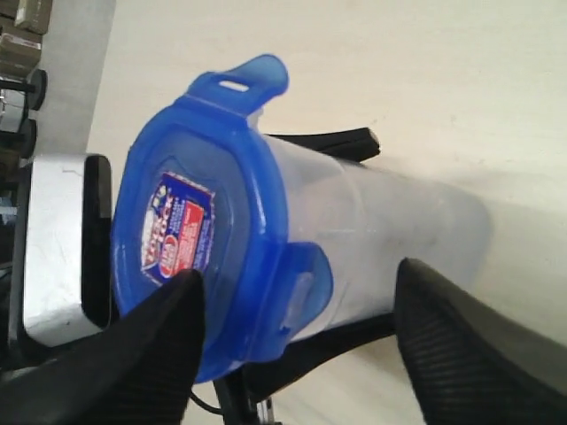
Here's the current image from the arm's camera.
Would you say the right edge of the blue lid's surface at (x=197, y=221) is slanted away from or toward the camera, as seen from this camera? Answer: toward
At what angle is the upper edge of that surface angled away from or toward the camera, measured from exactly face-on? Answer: 0 degrees
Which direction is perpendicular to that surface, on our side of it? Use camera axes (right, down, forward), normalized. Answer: [-0.70, -0.01, -0.71]
